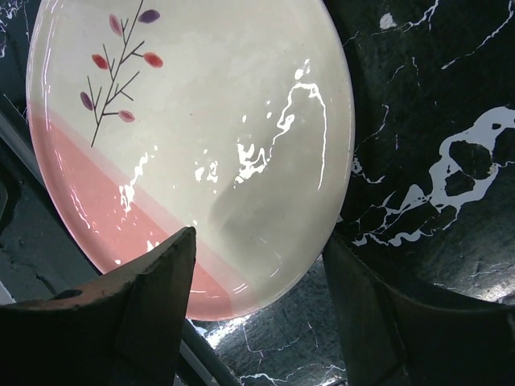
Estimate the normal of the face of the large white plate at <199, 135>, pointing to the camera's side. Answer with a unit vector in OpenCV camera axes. [-0.41, 0.19, -0.89]
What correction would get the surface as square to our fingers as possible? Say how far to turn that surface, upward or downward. turn it downward by 37°
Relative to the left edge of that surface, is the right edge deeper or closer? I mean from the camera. closer
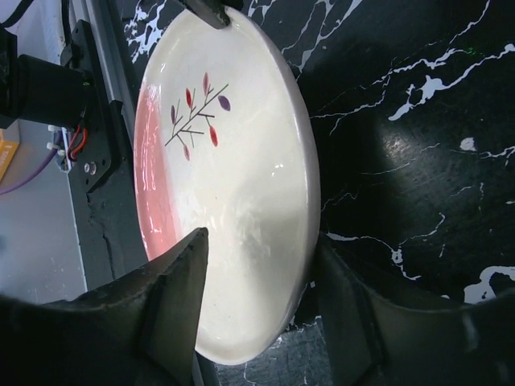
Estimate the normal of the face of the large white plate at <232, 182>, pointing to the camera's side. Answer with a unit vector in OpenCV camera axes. [-0.77, 0.05, -0.63]
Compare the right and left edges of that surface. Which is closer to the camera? the right edge
